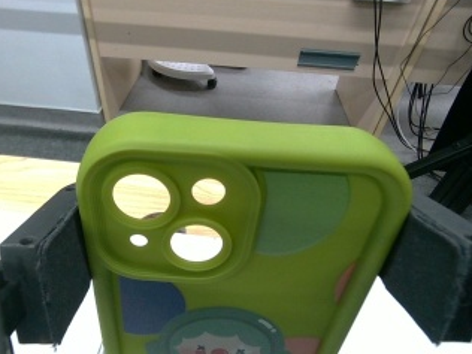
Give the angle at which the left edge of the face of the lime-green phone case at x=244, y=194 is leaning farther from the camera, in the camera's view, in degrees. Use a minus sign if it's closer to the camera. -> -6
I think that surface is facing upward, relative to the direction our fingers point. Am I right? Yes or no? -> No.
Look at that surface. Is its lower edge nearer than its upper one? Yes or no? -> No.
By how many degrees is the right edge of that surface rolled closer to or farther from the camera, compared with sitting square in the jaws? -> Closer by 1 degree.
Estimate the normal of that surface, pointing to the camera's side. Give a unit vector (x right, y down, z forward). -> [0.07, 0.47, -0.88]
